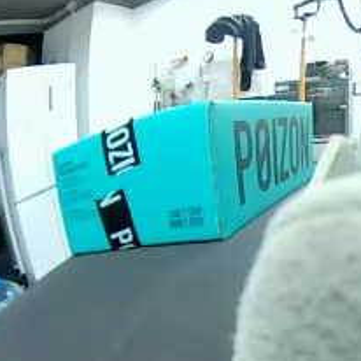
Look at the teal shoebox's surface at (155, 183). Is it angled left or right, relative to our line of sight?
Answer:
left
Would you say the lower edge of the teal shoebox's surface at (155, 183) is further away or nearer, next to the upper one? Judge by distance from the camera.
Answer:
further away
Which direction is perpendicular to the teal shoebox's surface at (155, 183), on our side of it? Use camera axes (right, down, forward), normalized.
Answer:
(-0.53, 0.21, -0.82)
